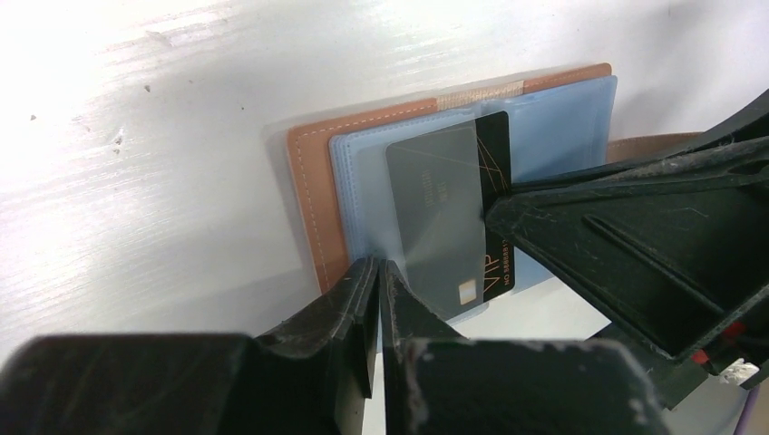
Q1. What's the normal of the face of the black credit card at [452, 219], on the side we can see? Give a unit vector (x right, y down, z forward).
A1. (0.37, 0.29, -0.88)

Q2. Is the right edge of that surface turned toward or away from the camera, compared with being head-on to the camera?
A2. away from the camera

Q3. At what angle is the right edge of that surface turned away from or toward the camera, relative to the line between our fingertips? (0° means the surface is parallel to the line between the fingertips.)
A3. away from the camera by 23°

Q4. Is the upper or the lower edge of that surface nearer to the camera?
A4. the upper edge

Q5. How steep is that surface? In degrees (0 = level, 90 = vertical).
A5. 4°

